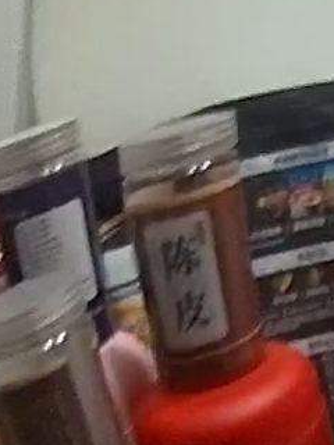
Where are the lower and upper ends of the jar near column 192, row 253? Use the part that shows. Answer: column 219, row 383 and column 176, row 121
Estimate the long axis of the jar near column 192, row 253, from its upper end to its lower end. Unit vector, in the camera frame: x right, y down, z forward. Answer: x=0.22, y=0.96, z=0.15
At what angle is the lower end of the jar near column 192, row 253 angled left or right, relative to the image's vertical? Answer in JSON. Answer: {"direction": "right", "degrees": 9}
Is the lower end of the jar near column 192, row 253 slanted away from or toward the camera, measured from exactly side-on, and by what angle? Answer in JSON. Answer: {"direction": "away", "degrees": 11}
